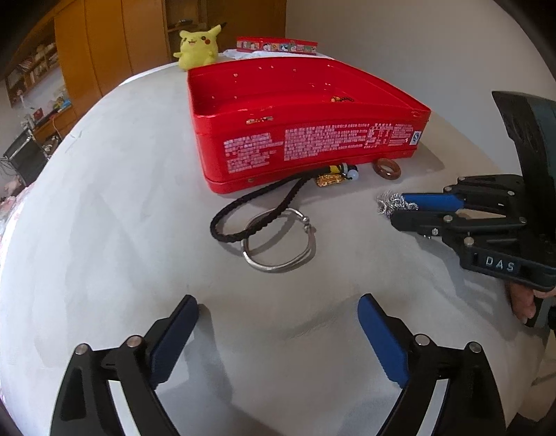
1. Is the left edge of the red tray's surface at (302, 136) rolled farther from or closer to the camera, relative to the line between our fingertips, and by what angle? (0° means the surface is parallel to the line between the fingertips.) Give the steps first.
Normal (right, down, forward): [0.37, 0.72, -0.59]
Line between the fingertips: [1.00, 0.01, 0.01]
Result: 21° closer
